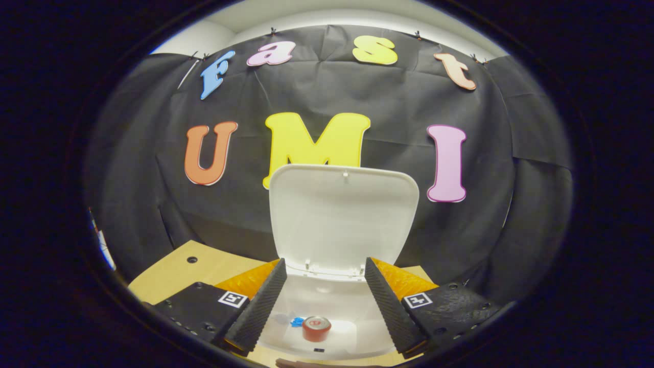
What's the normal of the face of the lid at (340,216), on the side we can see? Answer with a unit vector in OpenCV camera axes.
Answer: (-0.10, 0.25, -0.96)
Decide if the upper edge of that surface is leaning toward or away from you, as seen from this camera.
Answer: Toward me.
